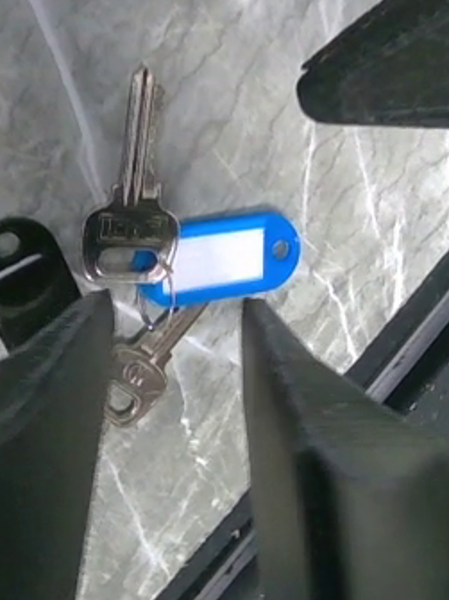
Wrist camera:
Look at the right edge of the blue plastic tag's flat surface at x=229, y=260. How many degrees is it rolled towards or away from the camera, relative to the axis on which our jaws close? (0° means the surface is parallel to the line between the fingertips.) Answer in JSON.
{"direction": "away", "degrees": 27}

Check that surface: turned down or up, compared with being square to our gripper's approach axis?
up

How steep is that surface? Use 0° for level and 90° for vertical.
3°

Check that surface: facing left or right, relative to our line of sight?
right

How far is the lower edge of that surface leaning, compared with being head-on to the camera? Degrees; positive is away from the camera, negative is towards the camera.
19

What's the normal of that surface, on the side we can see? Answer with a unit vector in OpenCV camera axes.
(0.47, 0.34, -0.82)

